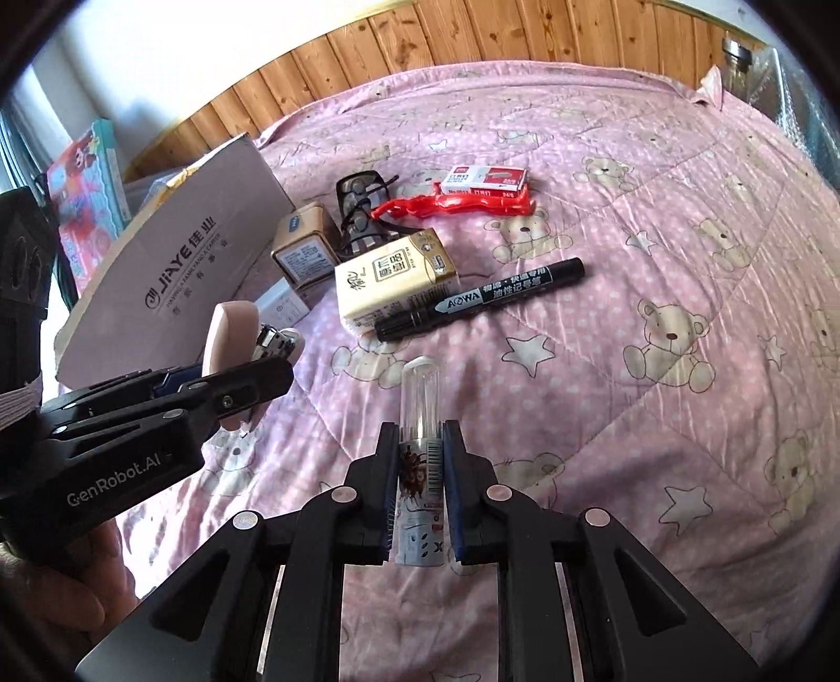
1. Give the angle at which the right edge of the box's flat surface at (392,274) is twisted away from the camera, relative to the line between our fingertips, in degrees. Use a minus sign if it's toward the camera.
-17
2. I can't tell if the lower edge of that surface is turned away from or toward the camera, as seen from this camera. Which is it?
Toward.
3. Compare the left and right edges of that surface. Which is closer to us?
Right.
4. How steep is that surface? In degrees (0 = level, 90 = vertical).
0 degrees.
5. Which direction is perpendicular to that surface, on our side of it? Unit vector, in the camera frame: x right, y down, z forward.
(-0.27, -0.52, -0.81)
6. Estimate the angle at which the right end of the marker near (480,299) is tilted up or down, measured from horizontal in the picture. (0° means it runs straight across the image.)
19 degrees up.
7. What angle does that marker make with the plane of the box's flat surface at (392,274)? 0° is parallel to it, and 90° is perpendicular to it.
2 degrees.
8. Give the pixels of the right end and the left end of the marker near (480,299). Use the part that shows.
(583,265) and (377,336)
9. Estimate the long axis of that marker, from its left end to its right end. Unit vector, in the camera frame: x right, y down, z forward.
(0.94, -0.33, -0.14)
